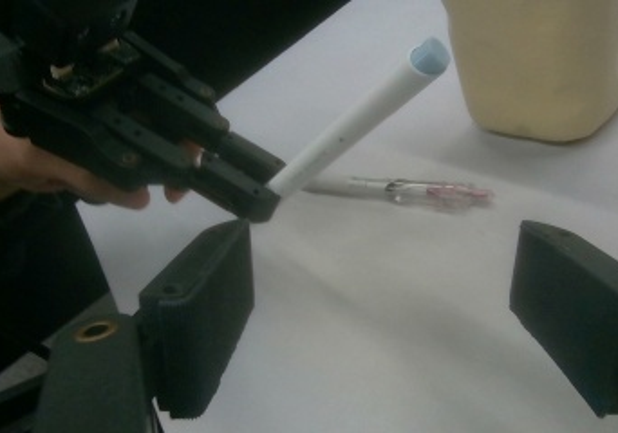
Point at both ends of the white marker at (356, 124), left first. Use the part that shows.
(274, 193) and (445, 48)
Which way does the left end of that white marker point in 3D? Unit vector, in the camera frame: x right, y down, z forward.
(-0.50, 0.33, 0.80)
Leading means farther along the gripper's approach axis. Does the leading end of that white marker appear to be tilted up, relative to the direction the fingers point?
no
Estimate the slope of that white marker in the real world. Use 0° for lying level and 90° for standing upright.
29 deg
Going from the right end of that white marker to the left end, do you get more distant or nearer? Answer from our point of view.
more distant
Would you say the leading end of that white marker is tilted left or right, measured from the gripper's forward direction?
left
